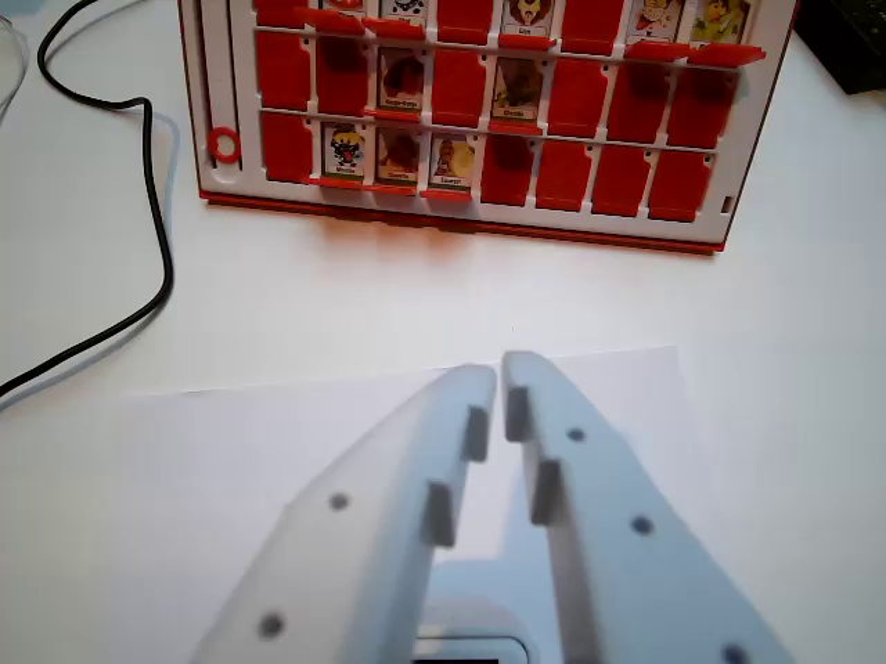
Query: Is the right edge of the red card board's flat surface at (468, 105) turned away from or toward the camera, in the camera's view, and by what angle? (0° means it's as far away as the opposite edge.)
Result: toward the camera by 3°
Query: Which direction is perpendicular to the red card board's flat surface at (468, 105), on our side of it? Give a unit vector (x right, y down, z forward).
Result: [-0.11, 0.48, -0.87]
